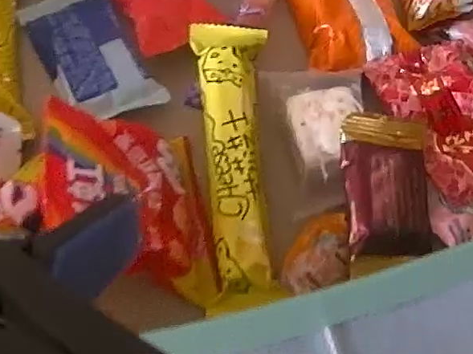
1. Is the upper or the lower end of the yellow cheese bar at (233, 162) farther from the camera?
Upper.
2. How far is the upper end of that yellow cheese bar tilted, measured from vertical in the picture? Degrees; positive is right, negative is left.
-4
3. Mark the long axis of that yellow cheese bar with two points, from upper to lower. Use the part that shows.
(226, 22) and (245, 302)
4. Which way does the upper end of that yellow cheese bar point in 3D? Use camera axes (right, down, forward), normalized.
(-0.06, -0.92, 0.38)
